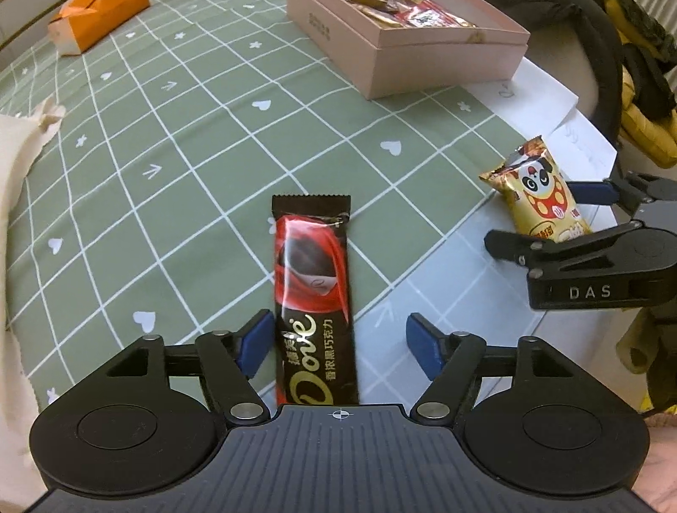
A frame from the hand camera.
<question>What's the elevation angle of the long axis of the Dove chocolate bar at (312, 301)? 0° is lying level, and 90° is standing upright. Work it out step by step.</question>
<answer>Ends: lower (319, 406); upper (307, 194)
Axis, upper to lower (right, down, forward): (0.08, 0.93, -0.37)
Up: (0.08, -0.38, -0.92)
Result: 0°</answer>
